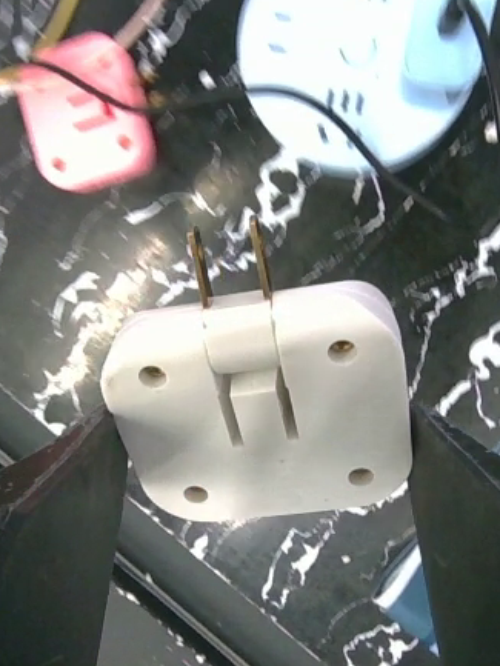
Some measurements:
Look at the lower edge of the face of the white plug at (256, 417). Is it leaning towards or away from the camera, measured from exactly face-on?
away from the camera

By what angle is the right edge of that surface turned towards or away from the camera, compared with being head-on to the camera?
3 deg towards the camera

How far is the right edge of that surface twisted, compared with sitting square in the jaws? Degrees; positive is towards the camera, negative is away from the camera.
1

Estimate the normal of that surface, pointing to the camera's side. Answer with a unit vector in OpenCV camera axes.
x=-0.06, y=0.52, z=-0.85

